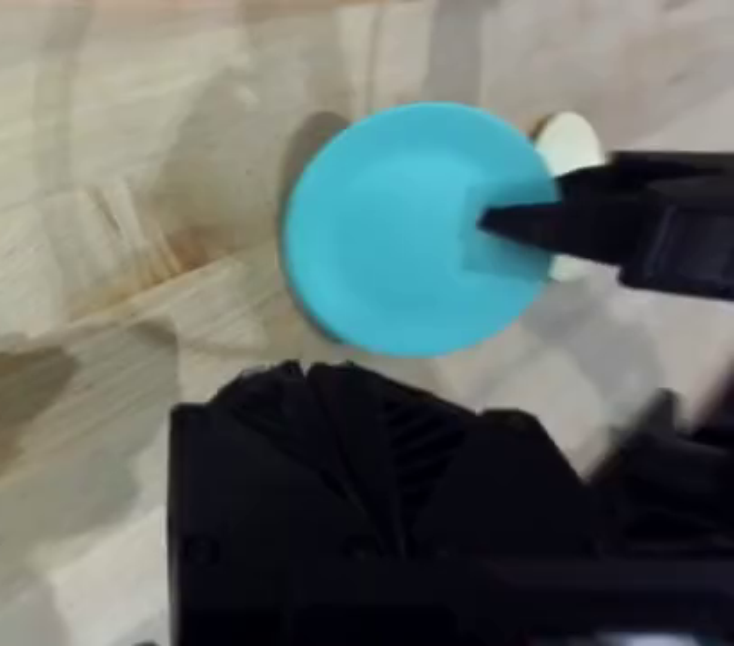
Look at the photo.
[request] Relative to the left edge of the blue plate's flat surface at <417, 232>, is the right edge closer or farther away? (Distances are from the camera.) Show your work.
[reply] Normal (right, down, forward): (0.27, 0.32, -0.91)
Result: Farther away
